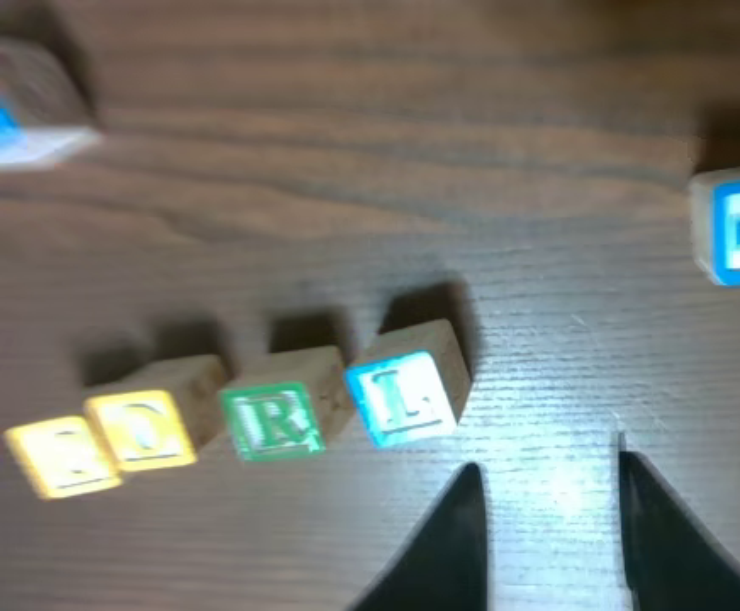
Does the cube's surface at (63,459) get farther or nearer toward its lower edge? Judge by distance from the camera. Farther
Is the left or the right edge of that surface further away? Left
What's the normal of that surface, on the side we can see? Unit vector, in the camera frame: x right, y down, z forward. x=-0.33, y=0.28, z=-0.90
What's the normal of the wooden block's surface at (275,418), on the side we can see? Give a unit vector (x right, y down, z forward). x=-0.31, y=0.26, z=-0.91
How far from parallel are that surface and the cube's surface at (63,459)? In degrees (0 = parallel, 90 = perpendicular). 2 deg
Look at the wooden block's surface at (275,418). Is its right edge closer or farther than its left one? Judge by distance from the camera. Closer
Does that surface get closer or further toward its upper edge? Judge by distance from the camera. Closer
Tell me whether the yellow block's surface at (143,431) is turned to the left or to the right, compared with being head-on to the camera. Left
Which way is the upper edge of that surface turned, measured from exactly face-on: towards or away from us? Towards
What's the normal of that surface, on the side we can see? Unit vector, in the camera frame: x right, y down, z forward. x=-0.35, y=0.28, z=-0.89
